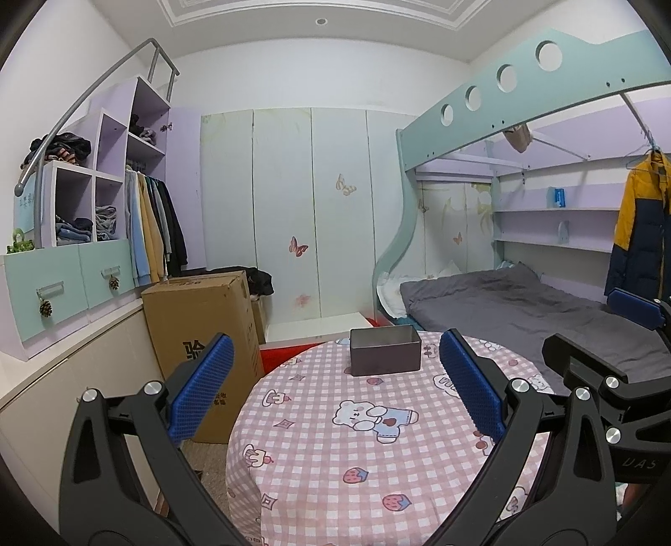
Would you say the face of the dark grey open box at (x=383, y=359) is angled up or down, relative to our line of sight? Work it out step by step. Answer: Normal (right, down, forward): [-0.06, 0.18, -0.98]
Result: Down
